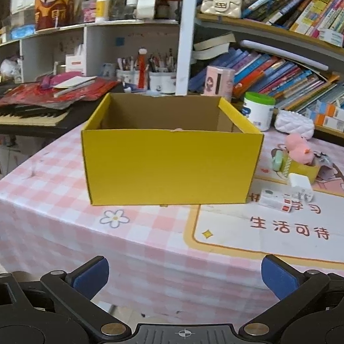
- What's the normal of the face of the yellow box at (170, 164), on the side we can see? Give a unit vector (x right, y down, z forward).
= x=0.09, y=0.52, z=-0.85
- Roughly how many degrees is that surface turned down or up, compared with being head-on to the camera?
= 30° down
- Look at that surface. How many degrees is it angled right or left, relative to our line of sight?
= 6° right
